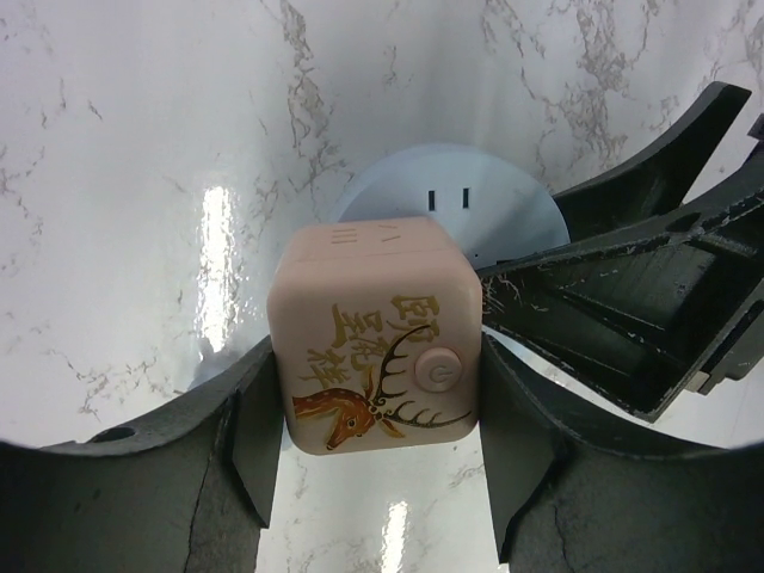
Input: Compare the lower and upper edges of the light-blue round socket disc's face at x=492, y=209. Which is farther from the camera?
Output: the lower edge
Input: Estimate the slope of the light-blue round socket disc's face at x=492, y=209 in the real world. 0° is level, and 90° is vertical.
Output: 7 degrees
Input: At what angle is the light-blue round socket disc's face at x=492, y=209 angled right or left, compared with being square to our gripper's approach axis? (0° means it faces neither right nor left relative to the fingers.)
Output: 8 degrees right
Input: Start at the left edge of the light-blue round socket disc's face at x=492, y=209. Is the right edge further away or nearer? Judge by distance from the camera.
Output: further away
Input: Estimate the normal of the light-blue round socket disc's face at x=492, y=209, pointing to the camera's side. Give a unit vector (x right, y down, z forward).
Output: x=0.11, y=0.34, z=-0.93
